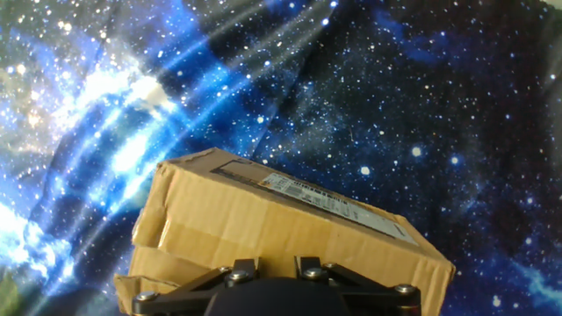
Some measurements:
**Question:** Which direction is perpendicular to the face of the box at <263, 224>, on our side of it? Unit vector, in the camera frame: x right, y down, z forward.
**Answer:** [-0.05, -0.04, -1.00]

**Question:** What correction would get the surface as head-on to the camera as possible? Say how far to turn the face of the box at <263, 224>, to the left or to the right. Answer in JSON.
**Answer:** {"turn": "right", "degrees": 5}

